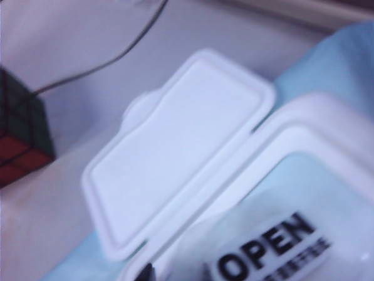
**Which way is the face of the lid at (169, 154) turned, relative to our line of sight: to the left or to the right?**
Left.

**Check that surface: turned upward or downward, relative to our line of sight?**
Up.

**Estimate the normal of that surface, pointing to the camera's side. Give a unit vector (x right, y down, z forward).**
(-0.54, -0.48, -0.69)

